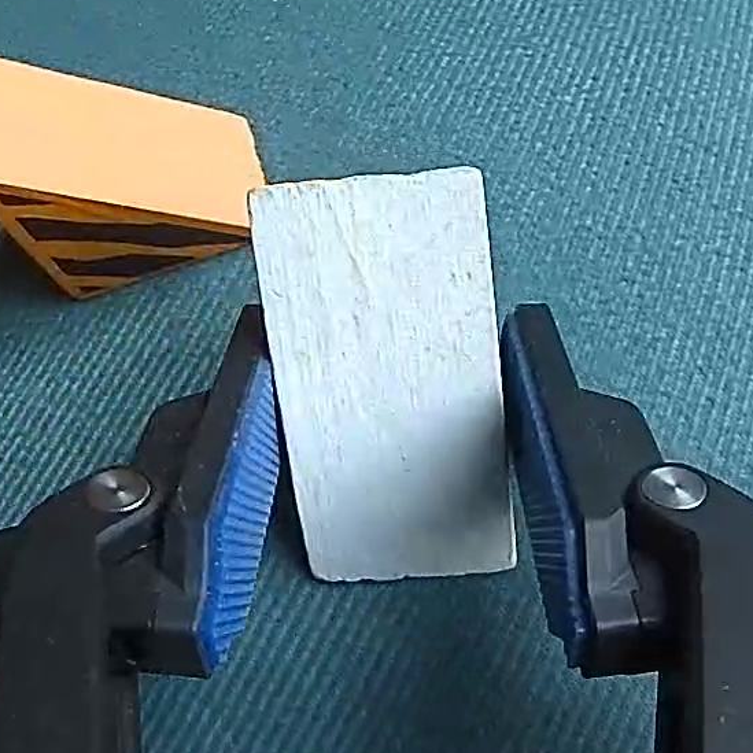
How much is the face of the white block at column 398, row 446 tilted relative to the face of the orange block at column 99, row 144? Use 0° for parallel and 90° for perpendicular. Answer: 68 deg
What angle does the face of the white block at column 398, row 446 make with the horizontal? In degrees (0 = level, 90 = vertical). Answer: 47 deg
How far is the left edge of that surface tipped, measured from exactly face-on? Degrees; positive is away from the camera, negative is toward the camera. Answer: 3
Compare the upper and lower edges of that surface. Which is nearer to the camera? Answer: The upper edge
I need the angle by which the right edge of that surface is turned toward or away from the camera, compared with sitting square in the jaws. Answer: 3 deg toward the camera
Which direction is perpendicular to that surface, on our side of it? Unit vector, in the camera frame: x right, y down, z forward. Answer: x=-0.08, y=0.42, z=-0.90
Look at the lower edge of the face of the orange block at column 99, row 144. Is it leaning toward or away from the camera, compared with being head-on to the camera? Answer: Toward the camera
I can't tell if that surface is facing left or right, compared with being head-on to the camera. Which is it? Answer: Right
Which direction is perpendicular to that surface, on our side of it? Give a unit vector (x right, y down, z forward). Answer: x=0.55, y=-0.48, z=-0.69
